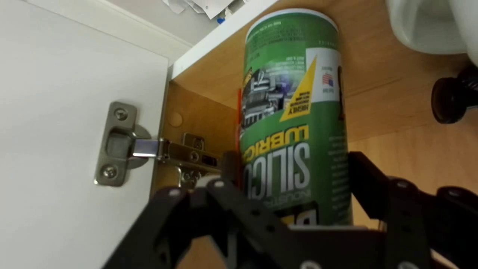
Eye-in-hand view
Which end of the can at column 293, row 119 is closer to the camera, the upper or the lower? lower
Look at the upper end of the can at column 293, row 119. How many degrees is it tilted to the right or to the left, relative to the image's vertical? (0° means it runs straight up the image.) 4 degrees left
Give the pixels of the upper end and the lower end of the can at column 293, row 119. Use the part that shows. column 286, row 9 and column 300, row 226
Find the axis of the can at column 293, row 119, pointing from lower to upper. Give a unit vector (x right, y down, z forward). (0.00, -0.95, 0.31)
